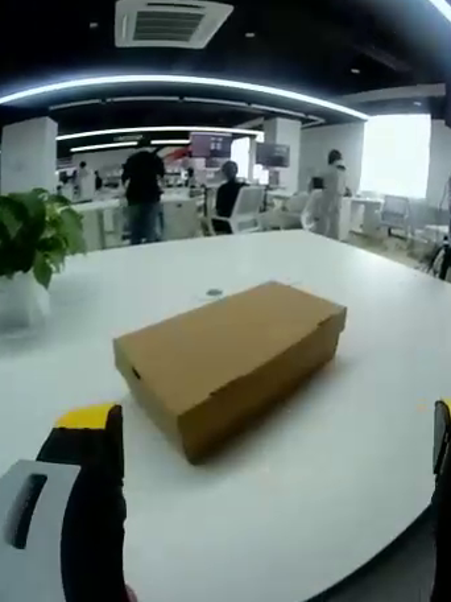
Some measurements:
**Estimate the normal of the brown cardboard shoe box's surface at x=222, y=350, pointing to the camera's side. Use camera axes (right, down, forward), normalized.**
[-0.02, -0.90, -0.44]

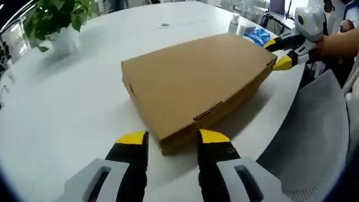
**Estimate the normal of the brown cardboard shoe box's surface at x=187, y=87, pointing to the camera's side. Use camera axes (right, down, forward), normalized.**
[0.00, -0.60, -0.80]

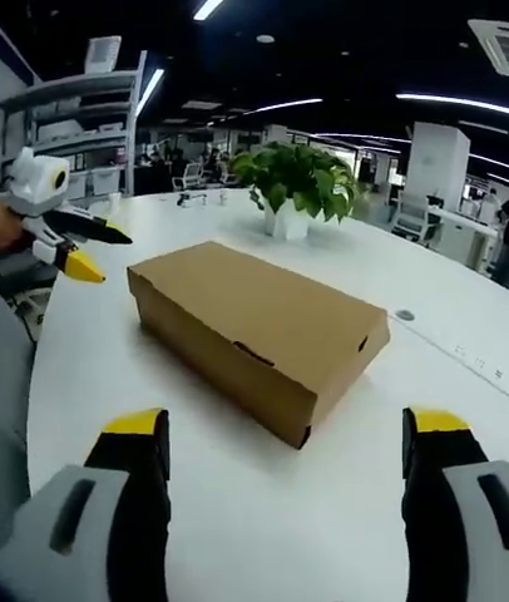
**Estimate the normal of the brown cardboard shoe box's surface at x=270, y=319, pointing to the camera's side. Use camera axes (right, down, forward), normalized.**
[0.04, -0.86, -0.51]

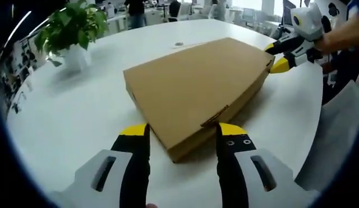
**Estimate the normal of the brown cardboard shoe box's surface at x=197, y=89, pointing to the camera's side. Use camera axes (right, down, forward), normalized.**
[-0.04, -0.64, -0.77]

